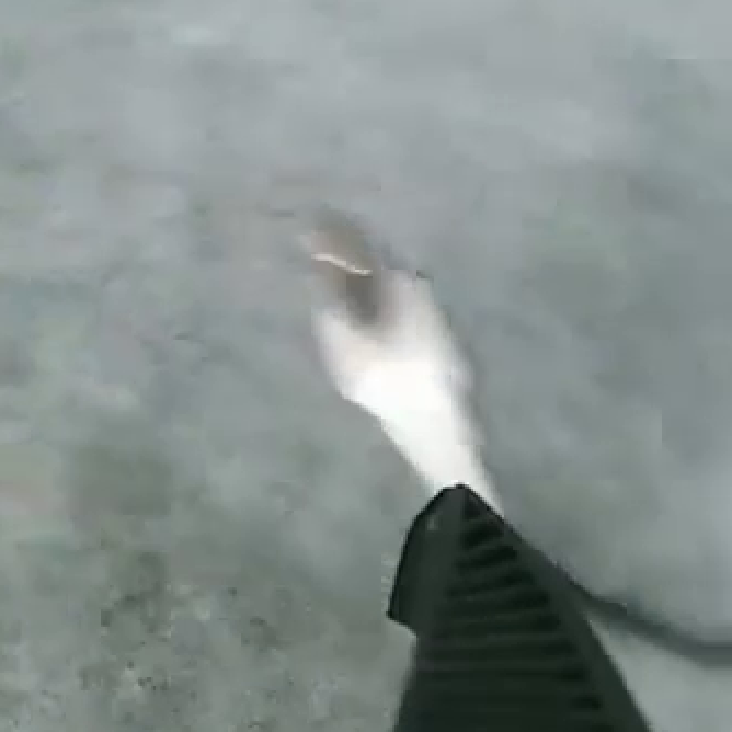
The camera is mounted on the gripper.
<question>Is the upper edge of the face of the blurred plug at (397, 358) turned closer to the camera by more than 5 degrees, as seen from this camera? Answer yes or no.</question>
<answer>yes</answer>
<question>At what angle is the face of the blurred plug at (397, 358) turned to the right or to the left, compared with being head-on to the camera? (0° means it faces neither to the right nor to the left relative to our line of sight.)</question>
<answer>to the right by 15 degrees</answer>
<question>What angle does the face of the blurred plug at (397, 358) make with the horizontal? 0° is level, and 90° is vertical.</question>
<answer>0 degrees</answer>
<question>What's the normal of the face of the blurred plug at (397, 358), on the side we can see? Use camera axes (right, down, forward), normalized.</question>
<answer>x=0.20, y=0.49, z=-0.85</answer>
